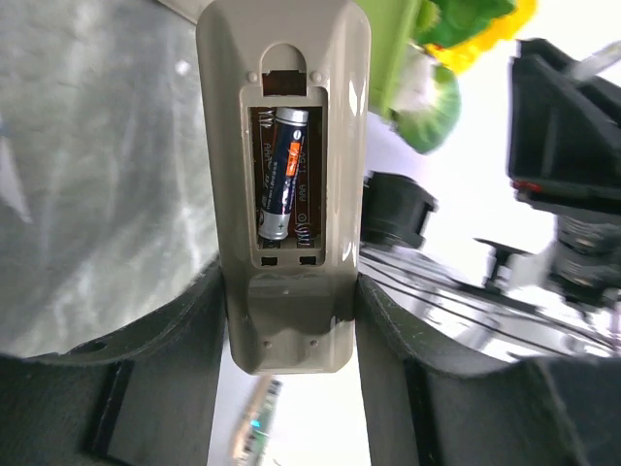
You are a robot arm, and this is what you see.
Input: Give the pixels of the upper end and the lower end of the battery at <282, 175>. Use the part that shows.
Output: <296, 108> and <269, 239>
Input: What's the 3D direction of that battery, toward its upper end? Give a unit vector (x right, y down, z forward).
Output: (0.22, -0.88, -0.42)
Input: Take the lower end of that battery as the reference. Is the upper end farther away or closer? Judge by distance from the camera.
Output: Closer
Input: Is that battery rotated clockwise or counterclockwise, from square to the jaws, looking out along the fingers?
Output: Clockwise
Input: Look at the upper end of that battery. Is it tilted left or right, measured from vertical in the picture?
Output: Right
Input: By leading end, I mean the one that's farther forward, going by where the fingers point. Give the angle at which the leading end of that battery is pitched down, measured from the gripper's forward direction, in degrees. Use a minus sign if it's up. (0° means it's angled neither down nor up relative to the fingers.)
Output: -65
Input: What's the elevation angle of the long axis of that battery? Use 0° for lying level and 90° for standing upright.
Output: 0 degrees
